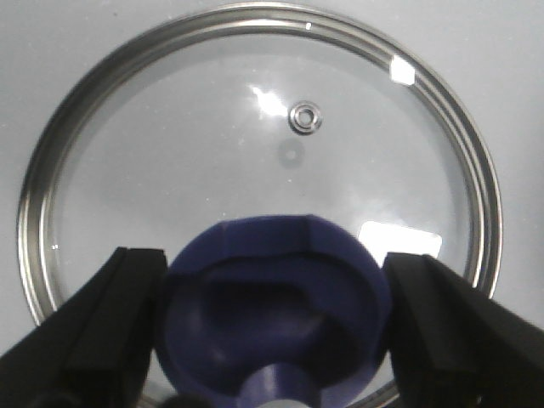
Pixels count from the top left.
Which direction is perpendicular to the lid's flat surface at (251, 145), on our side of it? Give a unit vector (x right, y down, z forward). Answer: x=0.06, y=0.25, z=-0.97
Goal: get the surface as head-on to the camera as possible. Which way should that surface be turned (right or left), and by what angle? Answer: Turn it 1 degree left
